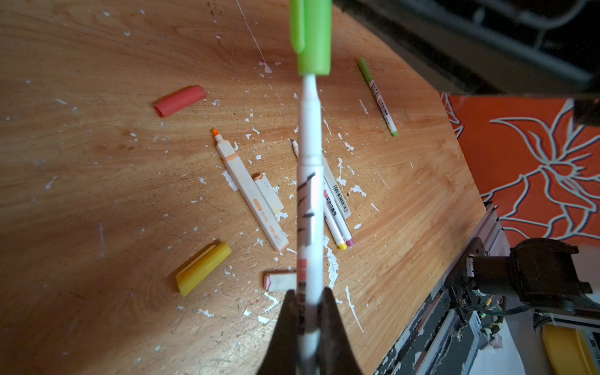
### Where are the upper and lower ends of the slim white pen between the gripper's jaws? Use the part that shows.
(310, 74) and (309, 373)

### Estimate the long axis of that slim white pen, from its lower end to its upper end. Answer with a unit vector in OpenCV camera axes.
x=0.00, y=-1.00, z=-0.02

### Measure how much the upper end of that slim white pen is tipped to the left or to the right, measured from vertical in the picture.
0°

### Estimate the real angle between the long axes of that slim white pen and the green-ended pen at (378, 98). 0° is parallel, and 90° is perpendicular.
27°

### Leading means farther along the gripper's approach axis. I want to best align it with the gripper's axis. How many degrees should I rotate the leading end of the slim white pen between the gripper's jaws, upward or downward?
turn it 63° downward

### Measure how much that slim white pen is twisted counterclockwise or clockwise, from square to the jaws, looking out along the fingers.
0°

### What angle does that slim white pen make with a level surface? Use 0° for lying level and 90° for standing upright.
15°

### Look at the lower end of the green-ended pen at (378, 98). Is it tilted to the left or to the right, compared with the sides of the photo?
to the right

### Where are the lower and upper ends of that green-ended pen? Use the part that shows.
(396, 136) and (359, 58)

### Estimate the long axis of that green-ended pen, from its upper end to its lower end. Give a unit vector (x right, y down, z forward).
x=0.45, y=0.89, z=0.01

